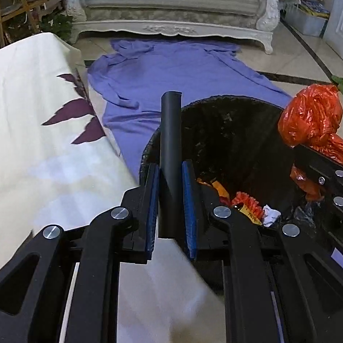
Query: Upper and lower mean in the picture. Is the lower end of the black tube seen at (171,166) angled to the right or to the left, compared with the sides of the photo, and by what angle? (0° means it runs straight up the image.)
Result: To the right by 1 deg
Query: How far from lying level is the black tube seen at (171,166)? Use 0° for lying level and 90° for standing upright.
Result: 11 deg
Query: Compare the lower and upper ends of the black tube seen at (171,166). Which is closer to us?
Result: The lower end
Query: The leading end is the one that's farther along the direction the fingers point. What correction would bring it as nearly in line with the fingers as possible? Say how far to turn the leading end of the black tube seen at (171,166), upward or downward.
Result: Turn it downward by 40 deg
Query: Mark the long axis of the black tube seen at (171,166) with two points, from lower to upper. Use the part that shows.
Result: (172,239) and (170,91)
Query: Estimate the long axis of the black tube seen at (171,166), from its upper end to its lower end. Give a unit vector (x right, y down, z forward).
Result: (0.01, 0.94, -0.34)
